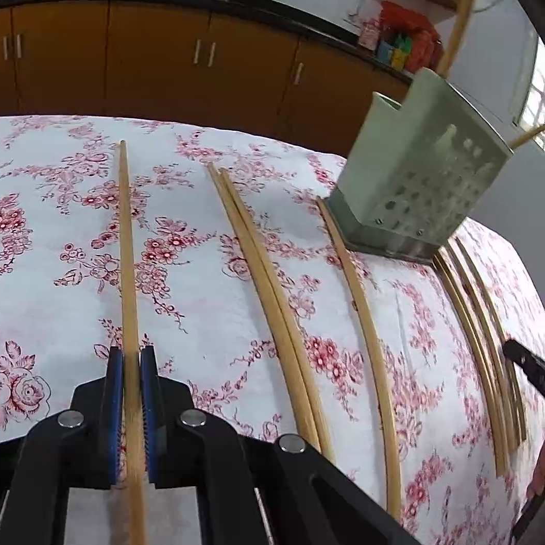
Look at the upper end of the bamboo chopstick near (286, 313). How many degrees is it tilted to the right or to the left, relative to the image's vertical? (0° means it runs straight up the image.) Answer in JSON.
{"direction": "left", "degrees": 20}
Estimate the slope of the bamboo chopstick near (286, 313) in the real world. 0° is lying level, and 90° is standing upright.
1°
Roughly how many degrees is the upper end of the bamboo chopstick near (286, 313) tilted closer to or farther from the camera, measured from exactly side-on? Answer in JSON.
{"direction": "farther", "degrees": 30}
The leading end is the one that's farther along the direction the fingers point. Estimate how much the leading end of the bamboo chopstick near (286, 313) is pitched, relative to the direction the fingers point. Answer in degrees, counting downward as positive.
-38
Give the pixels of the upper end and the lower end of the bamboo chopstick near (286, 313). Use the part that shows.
(221, 168) and (329, 464)
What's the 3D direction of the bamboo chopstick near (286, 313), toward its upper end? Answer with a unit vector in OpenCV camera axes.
(-0.34, -0.79, 0.51)
